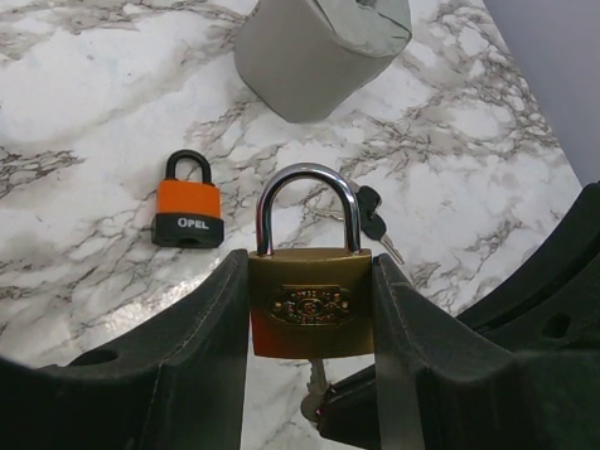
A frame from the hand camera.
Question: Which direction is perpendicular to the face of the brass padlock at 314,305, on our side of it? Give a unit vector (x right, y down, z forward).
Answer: x=-0.08, y=0.29, z=-0.95

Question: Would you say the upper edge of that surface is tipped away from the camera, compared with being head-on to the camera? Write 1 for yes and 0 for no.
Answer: 0

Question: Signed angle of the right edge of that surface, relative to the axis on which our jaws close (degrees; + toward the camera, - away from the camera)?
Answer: 0

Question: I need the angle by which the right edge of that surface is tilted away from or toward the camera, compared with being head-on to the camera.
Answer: toward the camera by 3 deg

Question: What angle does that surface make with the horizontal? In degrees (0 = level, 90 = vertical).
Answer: 48 deg

